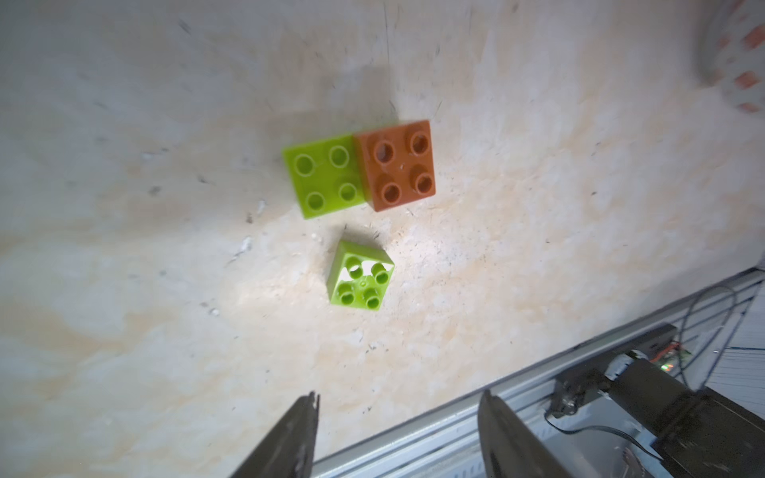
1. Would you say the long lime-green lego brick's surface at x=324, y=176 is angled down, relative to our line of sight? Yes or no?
yes
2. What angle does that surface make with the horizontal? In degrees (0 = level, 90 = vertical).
2 degrees
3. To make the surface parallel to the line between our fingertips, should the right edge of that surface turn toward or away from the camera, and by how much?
turn it 17 degrees toward the camera
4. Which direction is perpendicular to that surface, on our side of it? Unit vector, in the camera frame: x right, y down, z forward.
(0.27, 0.36, -0.89)
